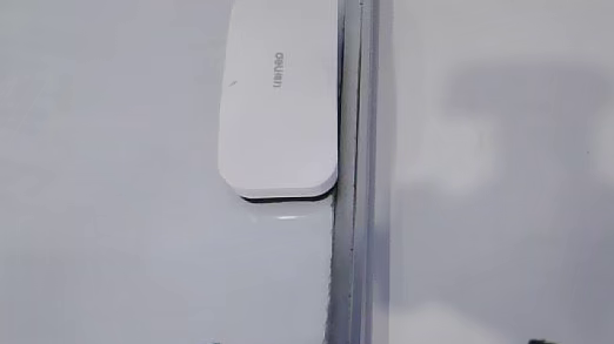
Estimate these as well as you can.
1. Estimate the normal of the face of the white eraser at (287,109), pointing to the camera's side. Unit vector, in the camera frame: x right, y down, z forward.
[-0.13, -0.49, -0.86]
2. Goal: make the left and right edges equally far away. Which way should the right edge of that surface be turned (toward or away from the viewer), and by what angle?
turn it 11 degrees away from the viewer
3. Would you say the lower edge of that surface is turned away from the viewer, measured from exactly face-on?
no
